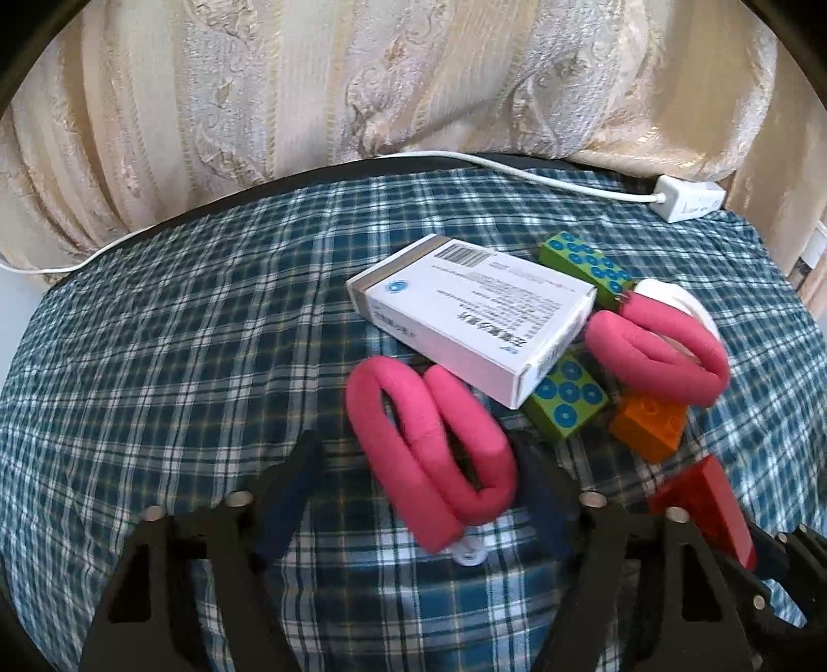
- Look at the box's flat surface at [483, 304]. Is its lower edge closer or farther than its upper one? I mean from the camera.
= Closer.
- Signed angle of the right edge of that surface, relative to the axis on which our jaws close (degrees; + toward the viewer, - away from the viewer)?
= 11
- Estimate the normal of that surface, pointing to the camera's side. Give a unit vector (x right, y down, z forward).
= x=-0.19, y=-0.74, z=-0.65
